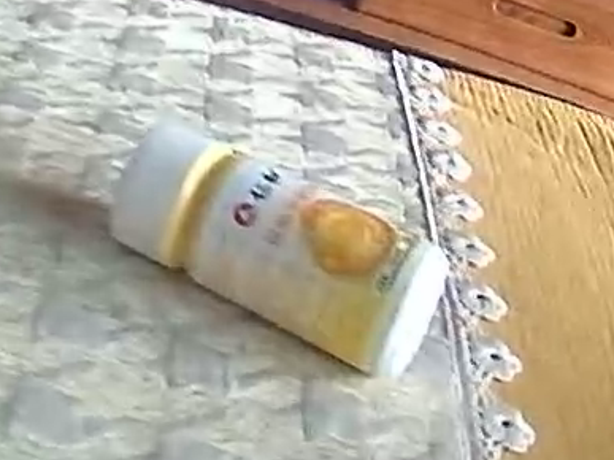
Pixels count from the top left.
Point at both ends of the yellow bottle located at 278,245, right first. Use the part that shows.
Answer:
430,328 and 123,165
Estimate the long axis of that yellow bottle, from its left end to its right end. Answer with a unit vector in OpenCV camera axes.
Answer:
(0.87, 0.43, -0.23)
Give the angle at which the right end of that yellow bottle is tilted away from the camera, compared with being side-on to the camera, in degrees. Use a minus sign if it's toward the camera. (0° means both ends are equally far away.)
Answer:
-15
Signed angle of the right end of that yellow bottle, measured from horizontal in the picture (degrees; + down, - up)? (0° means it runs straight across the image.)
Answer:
28
